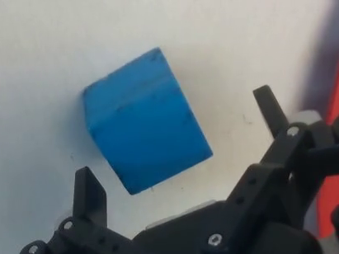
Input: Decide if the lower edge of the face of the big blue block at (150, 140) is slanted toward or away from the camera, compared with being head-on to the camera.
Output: Away from the camera.
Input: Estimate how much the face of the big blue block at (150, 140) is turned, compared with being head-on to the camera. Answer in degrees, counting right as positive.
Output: 6
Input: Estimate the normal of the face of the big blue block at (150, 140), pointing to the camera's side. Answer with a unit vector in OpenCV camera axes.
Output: [0.13, 0.47, -0.88]
